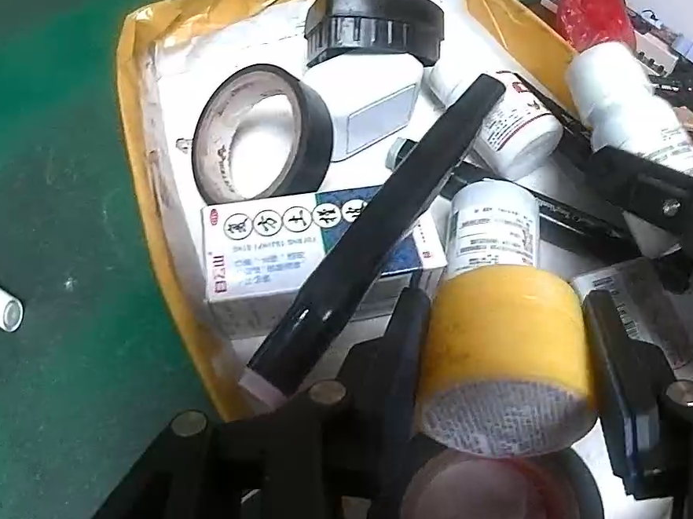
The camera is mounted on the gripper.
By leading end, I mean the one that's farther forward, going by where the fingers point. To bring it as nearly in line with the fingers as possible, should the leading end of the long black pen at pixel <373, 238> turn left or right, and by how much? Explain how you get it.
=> Ends: upper <495, 79>; lower <259, 399>
Axis, lower to upper (right, down, forward): (0.55, -0.72, 0.42)
Fingers: (0.29, -0.43, 0.85)
Result: Turn it 24 deg left.
